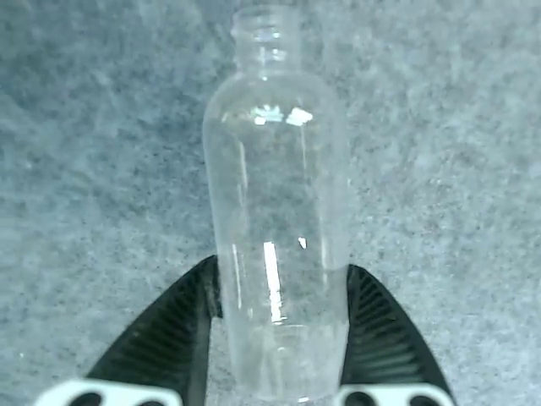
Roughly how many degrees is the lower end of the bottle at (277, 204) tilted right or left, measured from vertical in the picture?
0 degrees
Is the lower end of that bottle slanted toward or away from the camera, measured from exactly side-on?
away
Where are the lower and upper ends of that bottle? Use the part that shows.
(278, 403) and (275, 5)
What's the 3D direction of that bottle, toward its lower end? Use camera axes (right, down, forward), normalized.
[0.01, 0.97, 0.22]
